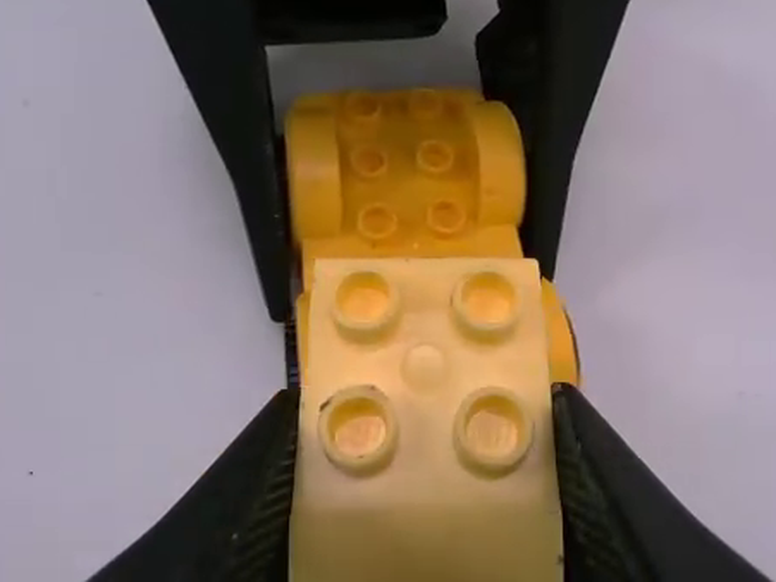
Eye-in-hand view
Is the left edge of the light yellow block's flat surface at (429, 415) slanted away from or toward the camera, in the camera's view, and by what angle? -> Toward by 4°
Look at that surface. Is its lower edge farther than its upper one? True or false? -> False
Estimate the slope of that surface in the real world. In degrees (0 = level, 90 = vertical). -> 2°
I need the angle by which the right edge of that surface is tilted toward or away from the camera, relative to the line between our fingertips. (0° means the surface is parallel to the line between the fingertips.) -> Away by 4°
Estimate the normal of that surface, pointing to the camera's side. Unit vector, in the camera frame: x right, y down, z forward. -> (0.02, -0.35, -0.94)
